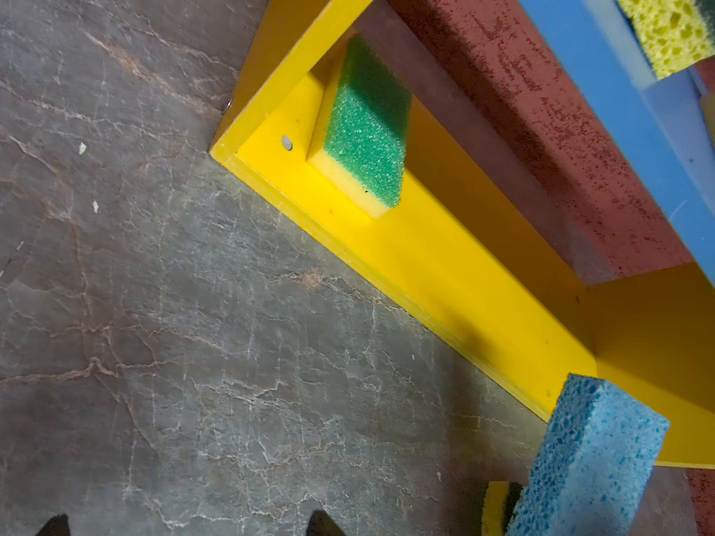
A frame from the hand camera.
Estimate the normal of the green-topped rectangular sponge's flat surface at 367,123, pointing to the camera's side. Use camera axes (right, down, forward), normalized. (0.77, -0.30, -0.56)
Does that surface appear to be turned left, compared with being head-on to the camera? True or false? false
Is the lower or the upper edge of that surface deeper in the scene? upper
